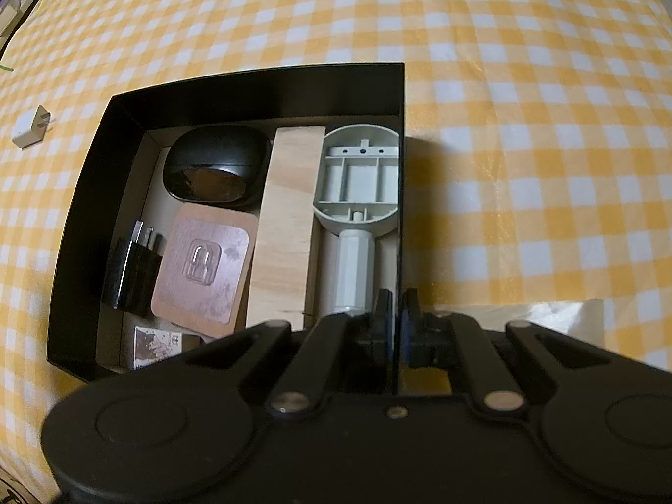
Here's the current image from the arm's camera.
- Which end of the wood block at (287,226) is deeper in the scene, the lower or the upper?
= upper
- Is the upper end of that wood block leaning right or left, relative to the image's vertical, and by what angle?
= 4 deg right
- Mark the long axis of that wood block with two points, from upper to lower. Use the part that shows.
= (297,123) and (283,329)
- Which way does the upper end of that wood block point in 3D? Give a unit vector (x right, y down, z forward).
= x=0.02, y=-0.97, z=0.25
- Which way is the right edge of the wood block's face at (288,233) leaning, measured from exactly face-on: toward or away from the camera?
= toward
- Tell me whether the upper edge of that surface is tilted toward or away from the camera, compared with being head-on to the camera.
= away
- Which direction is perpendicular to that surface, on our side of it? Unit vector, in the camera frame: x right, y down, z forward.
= x=-0.20, y=-0.25, z=-0.95
